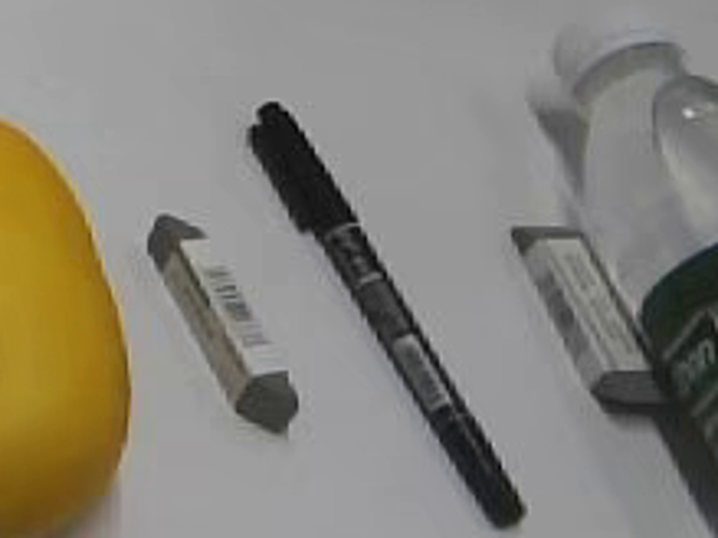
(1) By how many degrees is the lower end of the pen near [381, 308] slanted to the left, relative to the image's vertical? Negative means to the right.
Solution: -32
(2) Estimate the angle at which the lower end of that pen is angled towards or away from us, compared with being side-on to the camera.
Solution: Towards us by 25 degrees.
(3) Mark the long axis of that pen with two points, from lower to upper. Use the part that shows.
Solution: [514, 524] and [259, 109]
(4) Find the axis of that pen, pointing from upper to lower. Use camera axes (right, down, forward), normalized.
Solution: (0.44, 0.78, -0.45)
